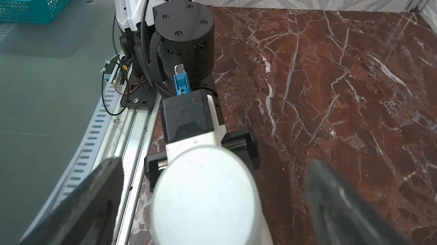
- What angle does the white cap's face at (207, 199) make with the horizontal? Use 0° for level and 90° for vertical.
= 6 degrees
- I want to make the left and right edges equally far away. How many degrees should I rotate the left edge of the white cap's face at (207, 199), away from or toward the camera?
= turn it toward the camera by 6 degrees
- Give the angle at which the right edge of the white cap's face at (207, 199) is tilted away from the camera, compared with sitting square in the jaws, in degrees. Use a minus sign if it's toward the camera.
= -5
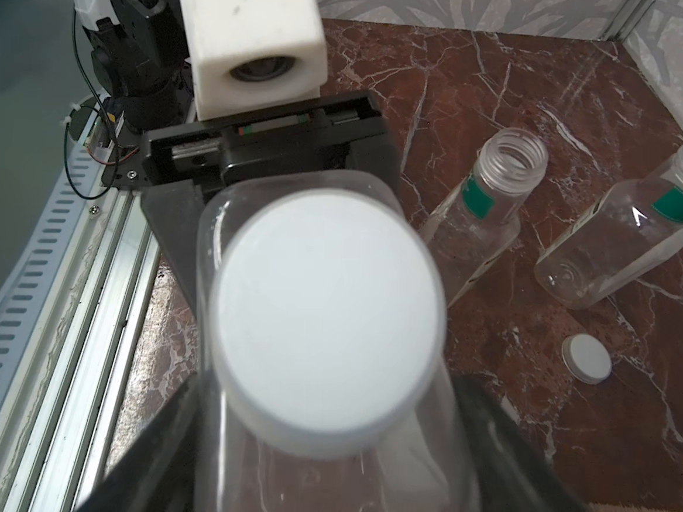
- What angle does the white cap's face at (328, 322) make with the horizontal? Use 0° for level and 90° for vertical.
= 7 degrees
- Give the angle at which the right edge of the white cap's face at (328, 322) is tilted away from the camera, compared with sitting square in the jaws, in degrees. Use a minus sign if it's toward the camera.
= 4
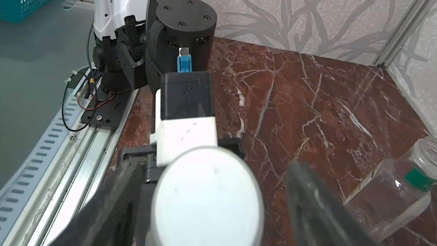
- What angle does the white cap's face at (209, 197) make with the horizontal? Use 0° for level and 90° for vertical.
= 9 degrees
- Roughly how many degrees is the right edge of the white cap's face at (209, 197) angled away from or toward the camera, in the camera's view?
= away by 3 degrees
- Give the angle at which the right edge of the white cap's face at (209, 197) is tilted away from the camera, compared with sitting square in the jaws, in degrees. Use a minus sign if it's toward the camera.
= 3
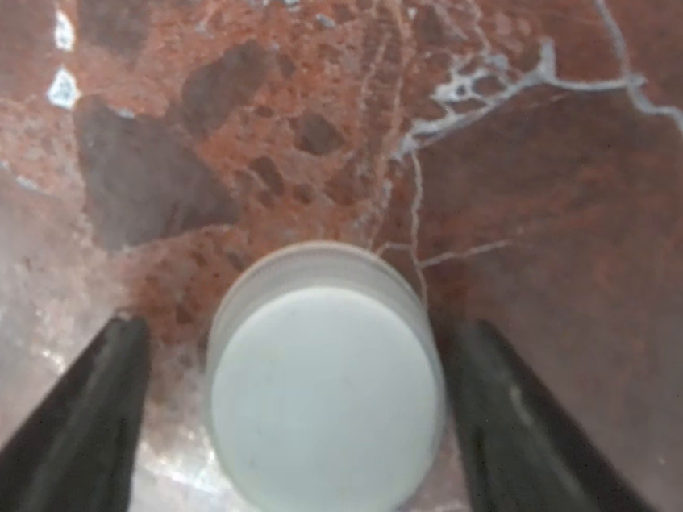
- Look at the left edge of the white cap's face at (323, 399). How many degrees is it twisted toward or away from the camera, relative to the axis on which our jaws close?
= away by 2 degrees
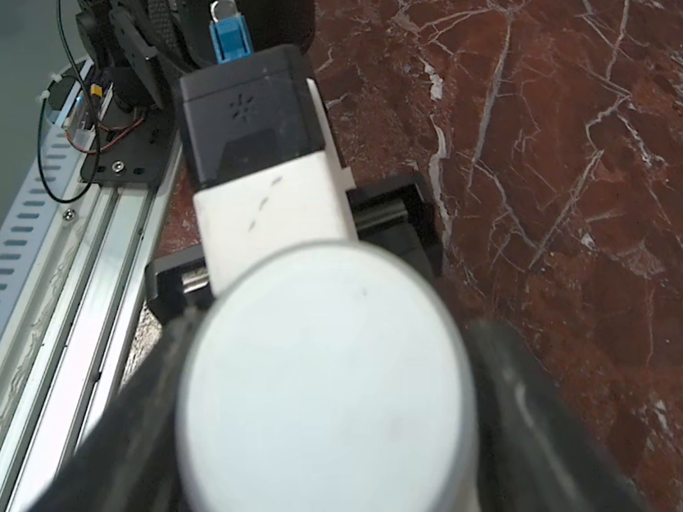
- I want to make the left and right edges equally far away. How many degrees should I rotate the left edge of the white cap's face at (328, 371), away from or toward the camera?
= turn it away from the camera by 1 degree
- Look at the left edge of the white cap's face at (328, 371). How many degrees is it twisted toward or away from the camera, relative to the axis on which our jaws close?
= toward by 2 degrees
